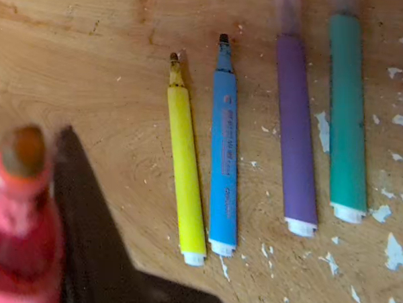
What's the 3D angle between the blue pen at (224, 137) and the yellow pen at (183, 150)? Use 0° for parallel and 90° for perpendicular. 12 degrees
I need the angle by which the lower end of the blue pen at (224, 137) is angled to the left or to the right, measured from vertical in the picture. 1 degree to the left
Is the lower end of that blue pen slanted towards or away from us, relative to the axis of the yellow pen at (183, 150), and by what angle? 7 degrees away from us
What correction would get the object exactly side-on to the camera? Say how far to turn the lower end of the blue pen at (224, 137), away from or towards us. turn it 5 degrees away from us
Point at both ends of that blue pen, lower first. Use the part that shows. (223, 257) and (225, 34)
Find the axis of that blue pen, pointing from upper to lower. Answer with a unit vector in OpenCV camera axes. (-0.12, 0.99, -0.06)
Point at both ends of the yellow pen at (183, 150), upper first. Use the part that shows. (174, 53) and (195, 266)
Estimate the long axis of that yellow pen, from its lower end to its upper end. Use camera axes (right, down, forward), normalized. (-0.05, -0.98, 0.18)
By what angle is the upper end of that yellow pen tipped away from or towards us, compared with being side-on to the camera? 11 degrees away from us
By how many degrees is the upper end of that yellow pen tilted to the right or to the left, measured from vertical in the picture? 6 degrees to the left
